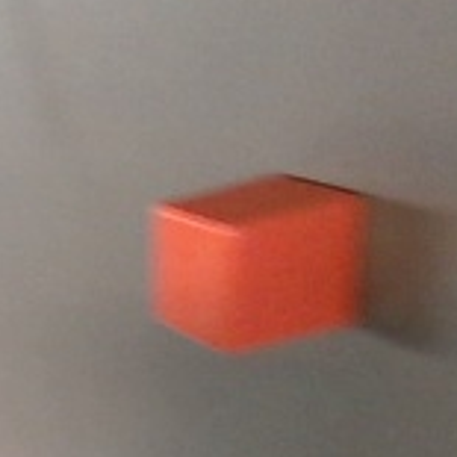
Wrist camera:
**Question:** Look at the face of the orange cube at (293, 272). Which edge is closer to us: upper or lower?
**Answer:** Upper.

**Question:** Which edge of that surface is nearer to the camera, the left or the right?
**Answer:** Left.

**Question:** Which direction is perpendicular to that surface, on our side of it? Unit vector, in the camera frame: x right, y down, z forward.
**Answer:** x=0.54, y=0.22, z=-0.81

